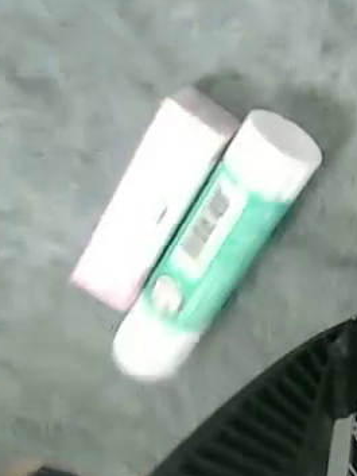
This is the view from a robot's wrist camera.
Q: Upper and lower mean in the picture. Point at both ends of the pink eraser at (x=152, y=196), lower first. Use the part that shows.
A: (x=93, y=299) and (x=209, y=98)
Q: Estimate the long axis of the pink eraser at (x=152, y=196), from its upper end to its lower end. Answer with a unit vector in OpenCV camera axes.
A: (-0.41, 0.73, 0.55)
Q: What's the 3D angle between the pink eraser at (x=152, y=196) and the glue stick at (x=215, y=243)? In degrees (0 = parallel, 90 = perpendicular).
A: 2 degrees
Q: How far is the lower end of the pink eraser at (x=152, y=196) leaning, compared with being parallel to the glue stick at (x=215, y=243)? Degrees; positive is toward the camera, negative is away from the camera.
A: 0
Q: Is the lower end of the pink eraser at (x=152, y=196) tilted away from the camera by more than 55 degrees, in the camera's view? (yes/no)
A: No
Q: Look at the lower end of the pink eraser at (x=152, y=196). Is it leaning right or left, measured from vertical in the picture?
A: Left
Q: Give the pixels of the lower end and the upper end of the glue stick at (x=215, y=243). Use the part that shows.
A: (x=136, y=377) and (x=287, y=120)
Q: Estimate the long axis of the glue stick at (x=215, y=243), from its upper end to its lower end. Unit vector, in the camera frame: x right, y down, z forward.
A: (-0.38, 0.75, 0.55)
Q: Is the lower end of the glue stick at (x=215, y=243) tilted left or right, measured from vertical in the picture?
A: Left
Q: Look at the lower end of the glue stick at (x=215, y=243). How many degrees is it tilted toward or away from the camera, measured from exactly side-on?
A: 34 degrees away
